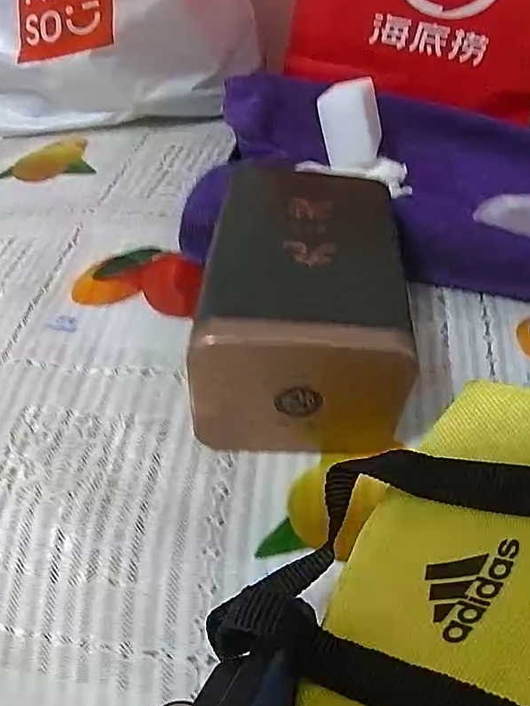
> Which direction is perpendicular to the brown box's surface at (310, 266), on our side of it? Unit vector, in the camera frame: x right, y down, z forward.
x=0.02, y=-0.67, z=-0.74
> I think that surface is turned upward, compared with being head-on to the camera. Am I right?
yep
